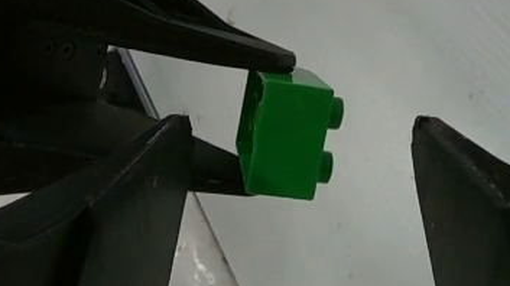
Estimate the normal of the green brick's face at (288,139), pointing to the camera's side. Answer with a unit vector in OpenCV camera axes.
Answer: (0.03, 0.21, -0.98)
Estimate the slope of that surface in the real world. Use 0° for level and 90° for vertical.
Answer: 50°
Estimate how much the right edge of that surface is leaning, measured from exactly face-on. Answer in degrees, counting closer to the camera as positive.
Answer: -5
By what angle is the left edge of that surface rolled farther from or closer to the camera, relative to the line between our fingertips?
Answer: closer to the camera by 7°
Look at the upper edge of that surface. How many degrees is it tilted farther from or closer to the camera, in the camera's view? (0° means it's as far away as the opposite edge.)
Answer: closer to the camera by 12°
